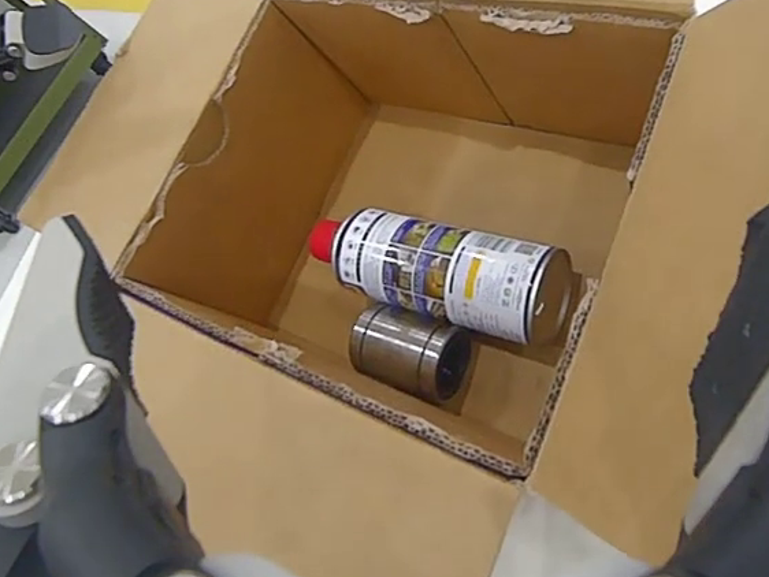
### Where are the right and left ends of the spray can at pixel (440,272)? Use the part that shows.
(568,311) and (311,232)

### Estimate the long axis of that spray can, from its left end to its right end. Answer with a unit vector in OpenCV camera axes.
x=0.79, y=0.28, z=-0.55

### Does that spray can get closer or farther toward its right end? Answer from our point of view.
closer

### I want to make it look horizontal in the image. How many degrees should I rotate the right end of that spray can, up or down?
turn it 17° up

